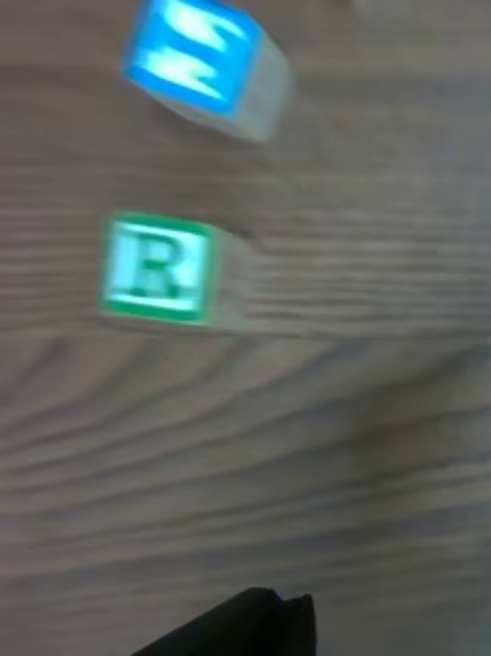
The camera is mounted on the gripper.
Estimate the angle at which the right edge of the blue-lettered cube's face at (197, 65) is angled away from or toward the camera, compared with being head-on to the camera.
Toward the camera by 24 deg
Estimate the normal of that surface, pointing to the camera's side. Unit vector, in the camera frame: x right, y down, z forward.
x=-0.36, y=-0.02, z=-0.93
